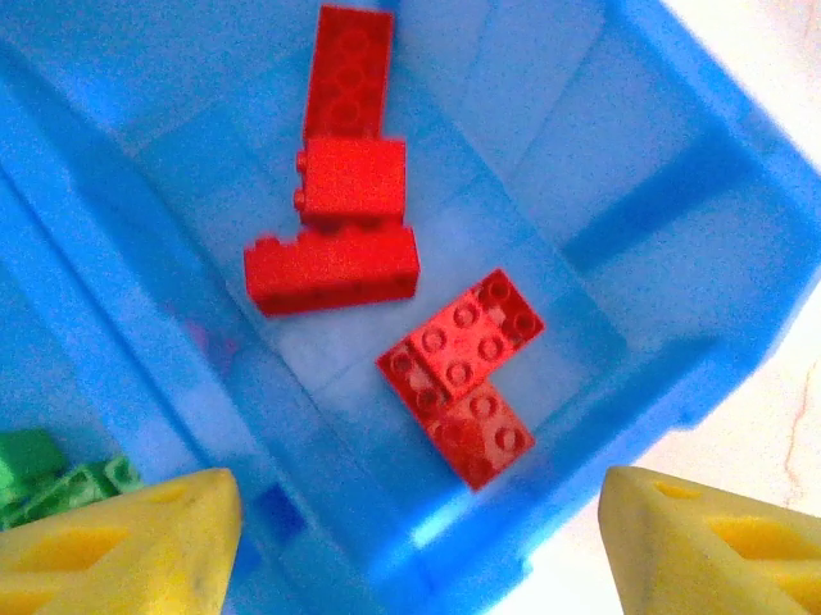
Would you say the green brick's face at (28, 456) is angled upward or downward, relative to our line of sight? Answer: Up.
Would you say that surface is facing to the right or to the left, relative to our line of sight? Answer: Right.
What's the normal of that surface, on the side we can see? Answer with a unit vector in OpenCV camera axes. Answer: [0.79, -0.59, 0.15]
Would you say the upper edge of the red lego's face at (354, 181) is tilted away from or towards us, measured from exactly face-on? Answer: Away.
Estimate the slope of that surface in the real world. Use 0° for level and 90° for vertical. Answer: 2°.
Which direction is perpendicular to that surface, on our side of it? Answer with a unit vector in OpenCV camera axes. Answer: [0.06, -0.15, -0.99]
